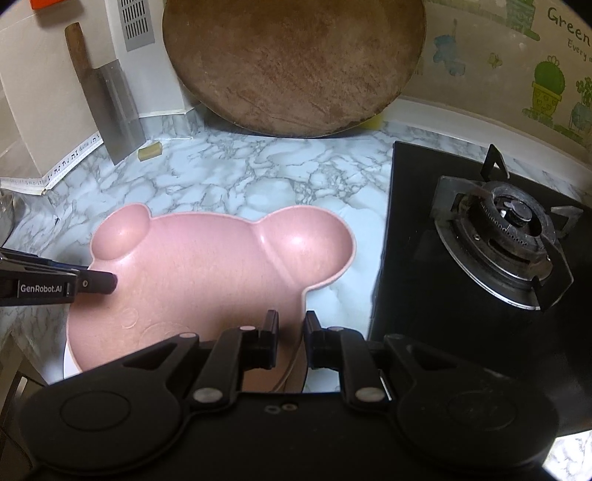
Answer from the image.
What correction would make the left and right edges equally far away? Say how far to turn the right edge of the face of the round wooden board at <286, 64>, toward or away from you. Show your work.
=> Normal (right, down, forward): [-0.20, 0.75, -0.63]
Result: turn it away from me by 13 deg
